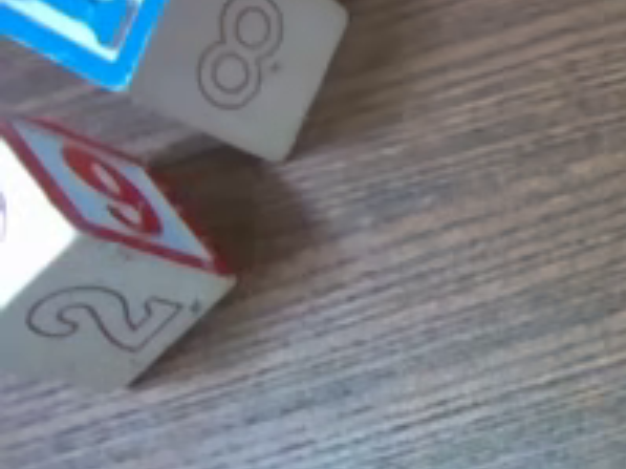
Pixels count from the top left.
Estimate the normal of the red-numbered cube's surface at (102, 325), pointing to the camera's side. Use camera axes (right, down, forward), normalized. [0.41, 0.66, -0.64]
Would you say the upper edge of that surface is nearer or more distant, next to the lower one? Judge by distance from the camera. Nearer
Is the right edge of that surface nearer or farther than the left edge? Farther
